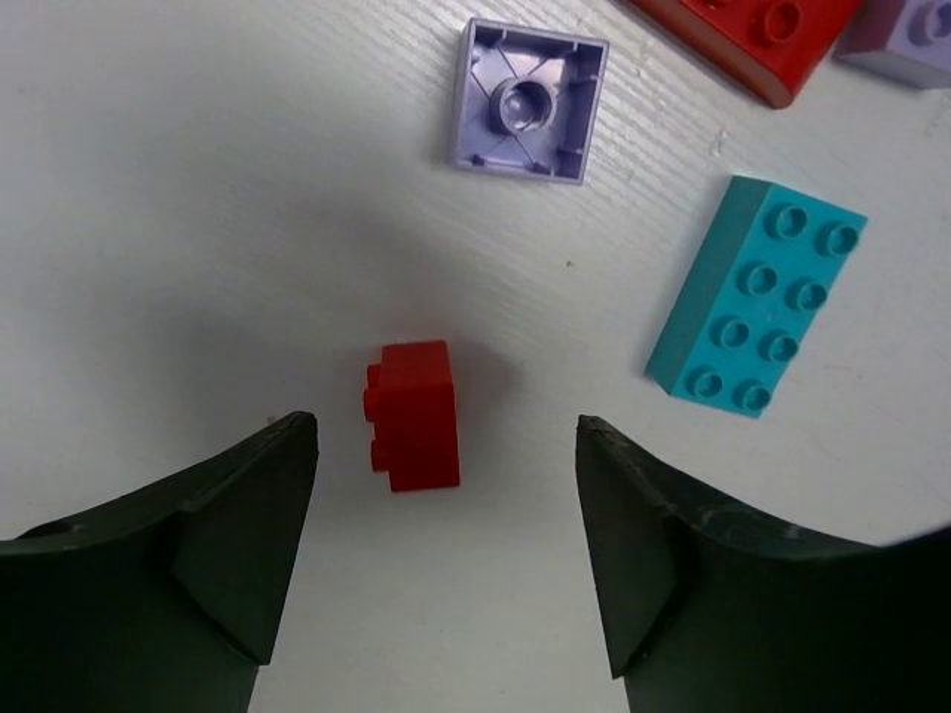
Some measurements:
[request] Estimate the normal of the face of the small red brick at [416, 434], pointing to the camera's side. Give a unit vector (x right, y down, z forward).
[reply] (0.08, 0.38, -0.92)
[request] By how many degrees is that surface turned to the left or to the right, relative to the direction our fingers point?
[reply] Right by 5 degrees
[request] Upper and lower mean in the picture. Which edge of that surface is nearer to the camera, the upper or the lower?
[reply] Upper
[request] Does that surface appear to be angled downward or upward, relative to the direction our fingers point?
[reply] Up
